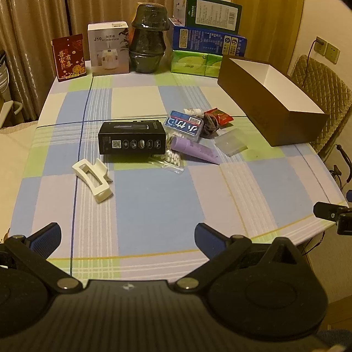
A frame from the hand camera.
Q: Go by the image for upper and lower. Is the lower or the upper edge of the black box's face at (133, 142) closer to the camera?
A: The upper edge
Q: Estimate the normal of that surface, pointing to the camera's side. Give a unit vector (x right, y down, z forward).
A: x=0.18, y=0.46, z=-0.87
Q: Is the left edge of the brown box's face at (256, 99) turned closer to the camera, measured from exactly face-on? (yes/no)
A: No
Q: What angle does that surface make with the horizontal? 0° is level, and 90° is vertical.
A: 88°
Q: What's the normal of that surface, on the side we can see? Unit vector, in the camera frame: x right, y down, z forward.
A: x=-0.95, y=0.15, z=-0.28
